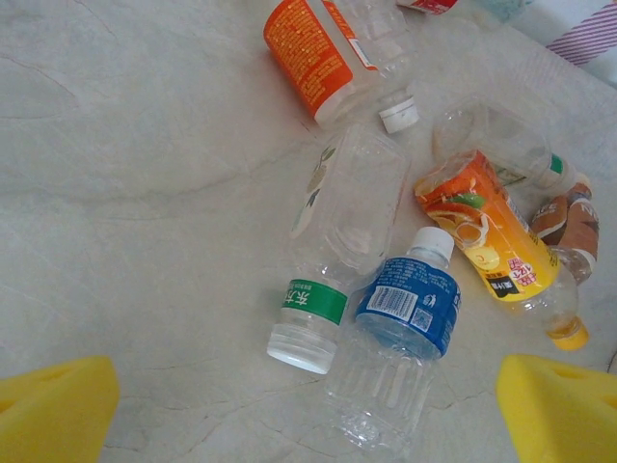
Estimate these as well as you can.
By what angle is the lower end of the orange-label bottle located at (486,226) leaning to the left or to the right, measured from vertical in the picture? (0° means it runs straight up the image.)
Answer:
38° right.
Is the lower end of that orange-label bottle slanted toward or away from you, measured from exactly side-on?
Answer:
Away.
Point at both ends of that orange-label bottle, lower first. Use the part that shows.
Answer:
(538,293) and (438,166)
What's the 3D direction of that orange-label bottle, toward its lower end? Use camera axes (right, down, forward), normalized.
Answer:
[0.66, 0.74, 0.16]
